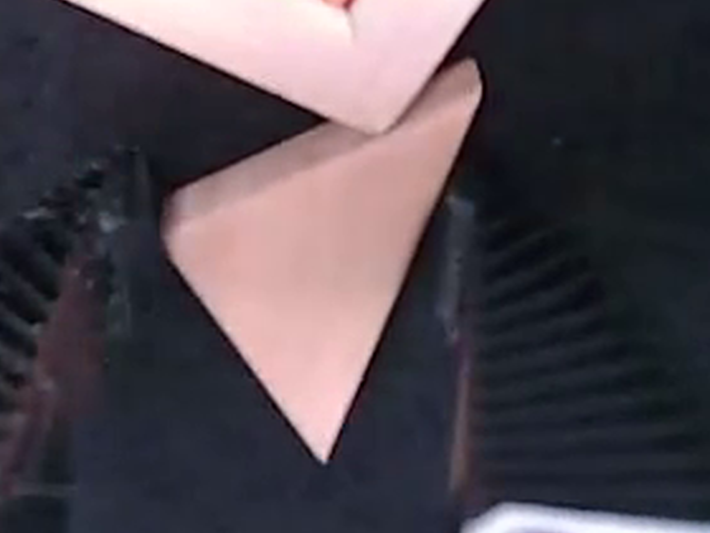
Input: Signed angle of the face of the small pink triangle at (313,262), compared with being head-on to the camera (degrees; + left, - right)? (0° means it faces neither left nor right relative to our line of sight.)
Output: -3
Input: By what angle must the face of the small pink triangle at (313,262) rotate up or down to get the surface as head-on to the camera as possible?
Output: turn it up by 37°
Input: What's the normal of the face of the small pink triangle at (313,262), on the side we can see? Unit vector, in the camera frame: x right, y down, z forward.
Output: x=0.07, y=0.60, z=-0.80
